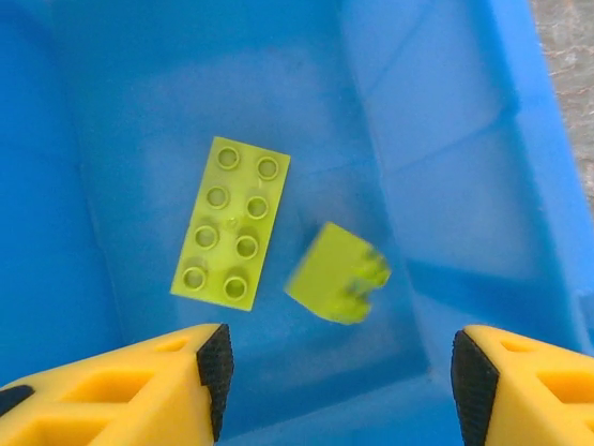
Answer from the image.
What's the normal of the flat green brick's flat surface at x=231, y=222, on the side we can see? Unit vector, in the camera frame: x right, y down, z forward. (0.10, 0.05, -0.99)
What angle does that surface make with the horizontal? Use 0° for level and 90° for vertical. 4 degrees
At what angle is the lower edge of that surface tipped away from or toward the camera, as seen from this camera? 3 degrees away
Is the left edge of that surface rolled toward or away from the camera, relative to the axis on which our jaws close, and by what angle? 13 degrees toward
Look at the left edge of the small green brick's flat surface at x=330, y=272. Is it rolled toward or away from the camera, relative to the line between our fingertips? Away
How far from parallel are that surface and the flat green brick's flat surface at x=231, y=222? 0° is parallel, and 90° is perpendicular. 33 degrees
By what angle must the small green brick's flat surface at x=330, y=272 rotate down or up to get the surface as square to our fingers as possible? Turn it 33 degrees down
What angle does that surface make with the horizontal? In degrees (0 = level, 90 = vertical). 31 degrees
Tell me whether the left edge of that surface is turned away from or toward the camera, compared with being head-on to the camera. Away
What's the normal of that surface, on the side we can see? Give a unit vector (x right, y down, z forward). (-0.46, -0.05, -0.89)
